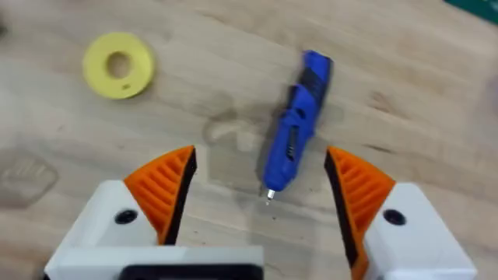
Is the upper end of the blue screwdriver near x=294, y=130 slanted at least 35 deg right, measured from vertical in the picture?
No.
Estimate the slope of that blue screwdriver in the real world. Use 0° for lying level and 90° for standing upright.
3 deg.
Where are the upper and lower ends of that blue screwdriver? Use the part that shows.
x=322, y=53 and x=267, y=204
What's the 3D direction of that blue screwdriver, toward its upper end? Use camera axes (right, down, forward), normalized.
(0.35, -0.94, 0.00)
